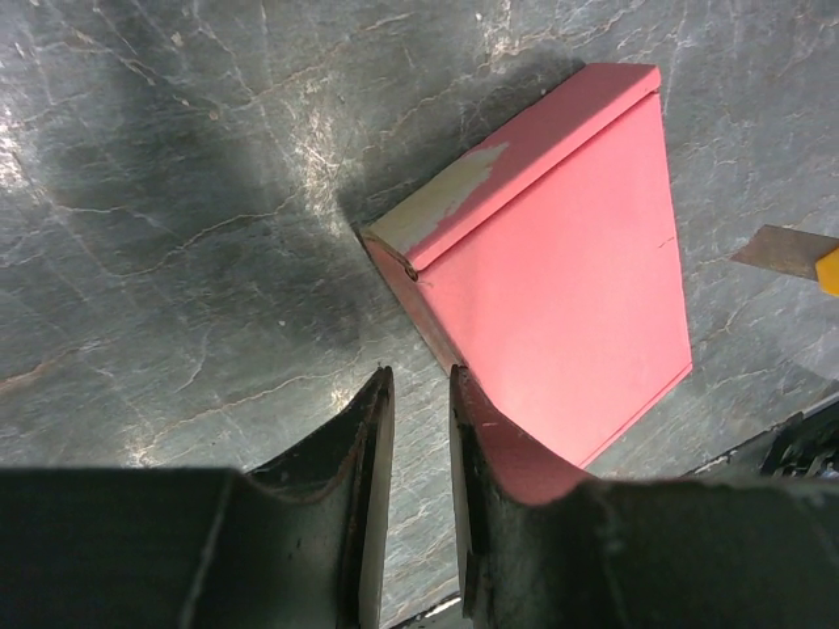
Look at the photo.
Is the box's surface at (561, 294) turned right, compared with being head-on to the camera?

yes

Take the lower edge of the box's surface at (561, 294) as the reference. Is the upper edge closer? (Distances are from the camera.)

yes

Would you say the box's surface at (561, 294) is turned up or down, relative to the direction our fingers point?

up

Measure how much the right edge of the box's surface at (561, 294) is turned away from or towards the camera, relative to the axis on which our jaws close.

28° away

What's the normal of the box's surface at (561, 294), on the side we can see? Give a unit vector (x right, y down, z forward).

[0.47, 0.42, -0.78]

